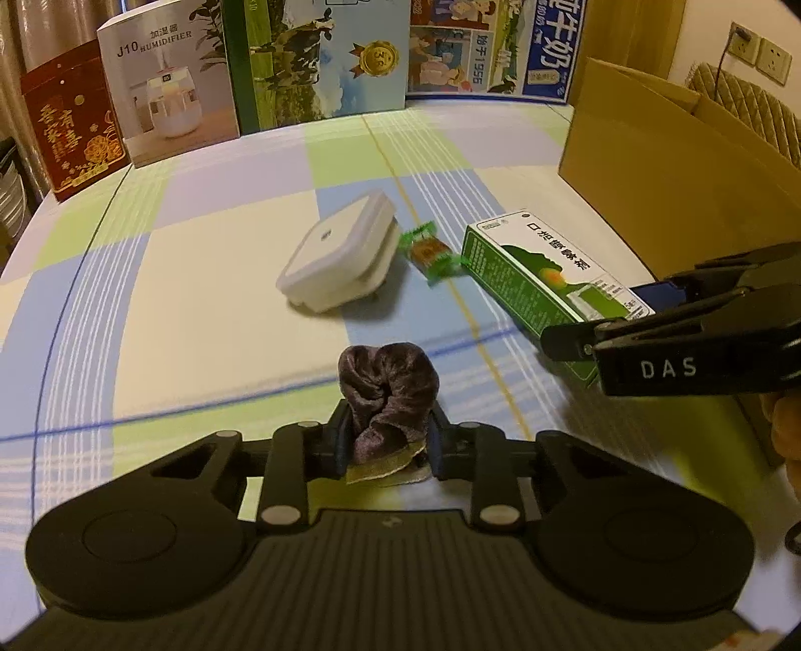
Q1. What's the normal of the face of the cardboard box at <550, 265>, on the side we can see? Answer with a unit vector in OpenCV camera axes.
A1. (0.00, -0.65, -0.76)

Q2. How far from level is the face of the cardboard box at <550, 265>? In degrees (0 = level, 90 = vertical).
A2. 5°.

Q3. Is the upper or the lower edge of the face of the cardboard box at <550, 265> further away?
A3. Upper.

